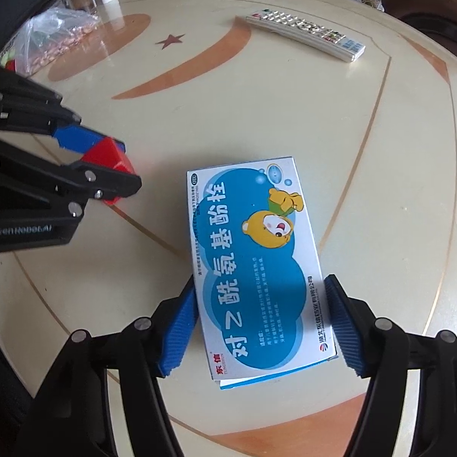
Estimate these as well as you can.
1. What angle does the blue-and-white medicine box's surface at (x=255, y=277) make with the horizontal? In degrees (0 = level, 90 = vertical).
3 deg
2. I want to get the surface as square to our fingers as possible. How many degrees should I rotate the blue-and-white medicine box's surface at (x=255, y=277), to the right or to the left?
turn it 4 deg left
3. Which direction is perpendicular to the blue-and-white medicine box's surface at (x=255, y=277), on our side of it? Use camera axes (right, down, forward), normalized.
[-0.08, -0.32, -0.95]
